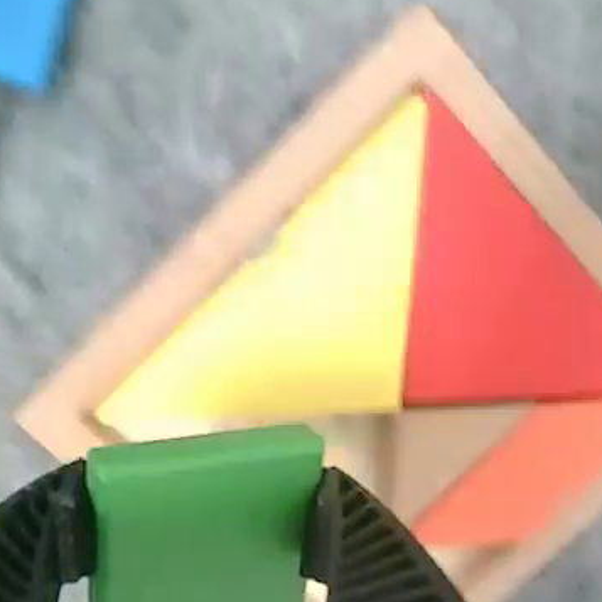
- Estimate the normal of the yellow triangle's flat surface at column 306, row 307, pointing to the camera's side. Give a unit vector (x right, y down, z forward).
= [0.21, 0.14, -0.97]
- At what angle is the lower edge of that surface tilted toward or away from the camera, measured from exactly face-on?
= away by 9°
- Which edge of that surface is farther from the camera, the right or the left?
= right
